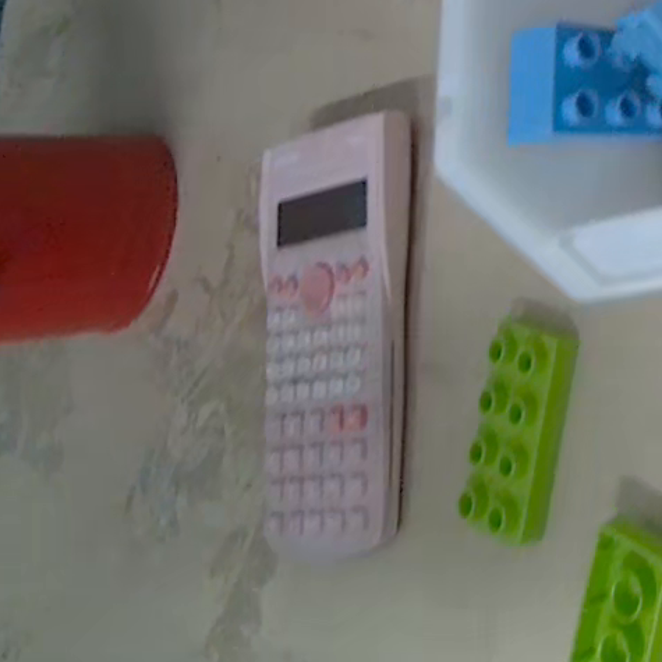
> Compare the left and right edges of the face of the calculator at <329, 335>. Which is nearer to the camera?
Right.
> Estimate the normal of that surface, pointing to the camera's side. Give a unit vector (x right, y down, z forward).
(-0.86, 0.09, -0.51)
